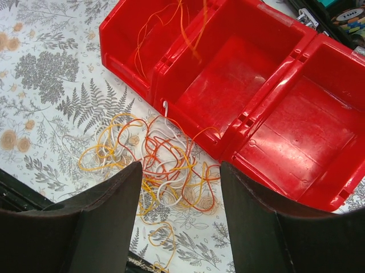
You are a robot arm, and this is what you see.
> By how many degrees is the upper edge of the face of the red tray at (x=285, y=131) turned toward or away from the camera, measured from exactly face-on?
away from the camera by 10 degrees
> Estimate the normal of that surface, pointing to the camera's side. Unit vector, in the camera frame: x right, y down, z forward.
[-0.24, -0.15, -0.96]
